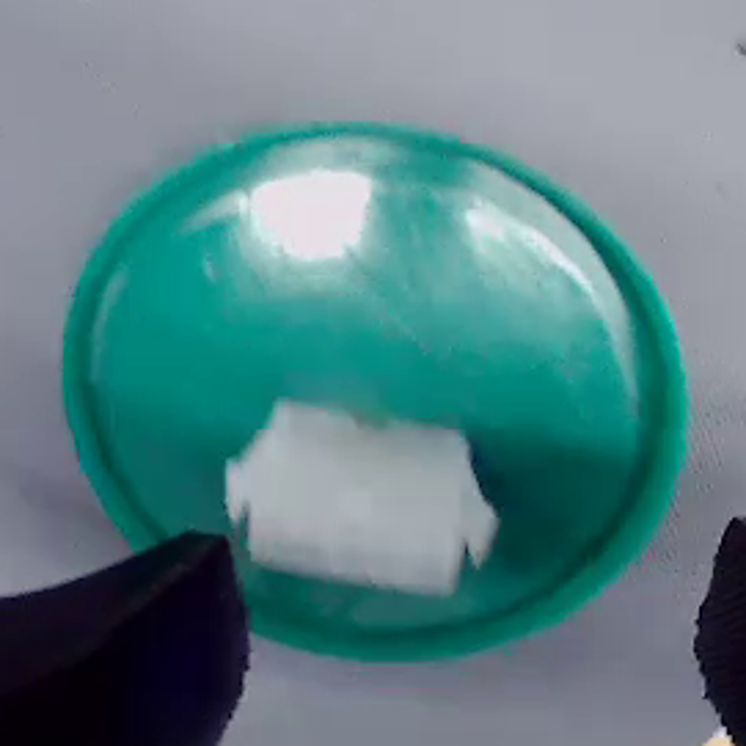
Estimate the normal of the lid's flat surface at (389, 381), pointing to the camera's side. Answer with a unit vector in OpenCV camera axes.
x=-0.11, y=0.35, z=-0.93
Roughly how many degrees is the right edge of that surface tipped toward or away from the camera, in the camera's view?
5° toward the camera
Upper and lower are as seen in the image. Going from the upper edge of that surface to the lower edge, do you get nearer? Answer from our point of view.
Nope
